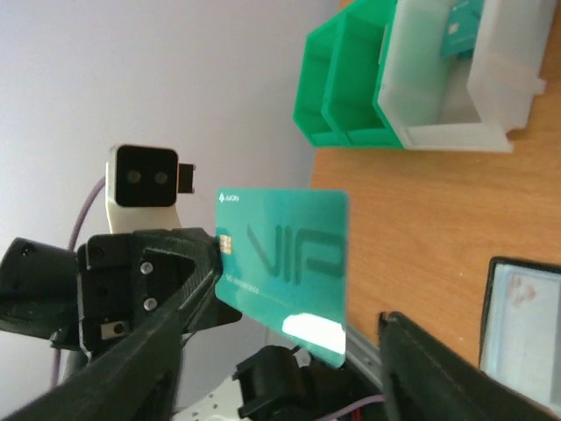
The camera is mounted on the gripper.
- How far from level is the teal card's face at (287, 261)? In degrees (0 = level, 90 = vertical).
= 17°.
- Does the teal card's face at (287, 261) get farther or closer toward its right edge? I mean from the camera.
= Closer.
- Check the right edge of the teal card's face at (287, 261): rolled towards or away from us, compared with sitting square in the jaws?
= Towards.
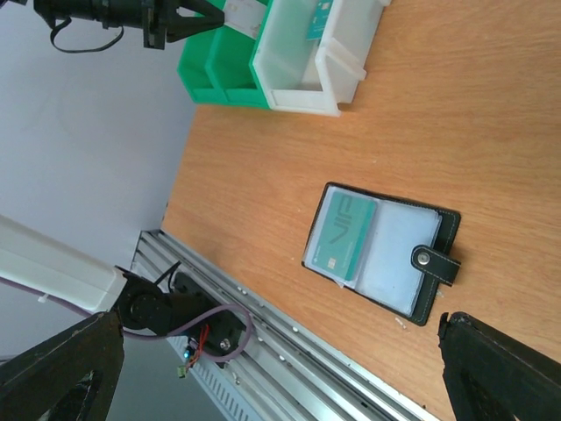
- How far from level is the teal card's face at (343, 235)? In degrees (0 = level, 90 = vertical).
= 2°.
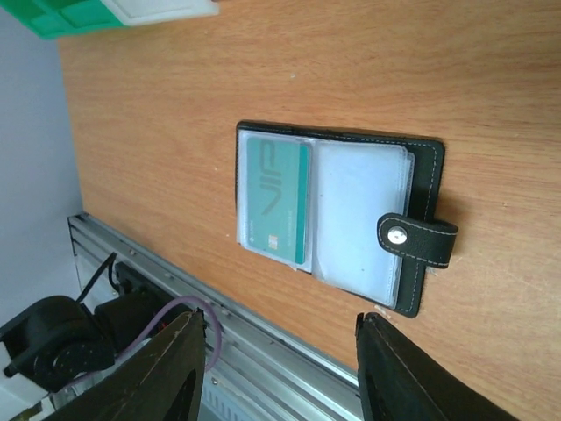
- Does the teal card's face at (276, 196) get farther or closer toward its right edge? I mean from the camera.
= Closer.
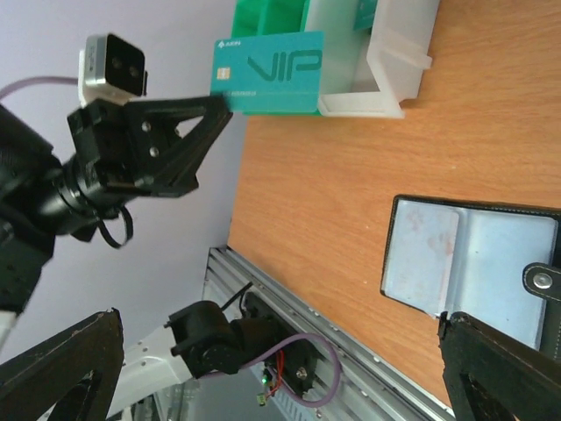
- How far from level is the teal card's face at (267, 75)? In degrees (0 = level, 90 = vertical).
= 35°.
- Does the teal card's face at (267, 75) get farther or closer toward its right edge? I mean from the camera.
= Closer.
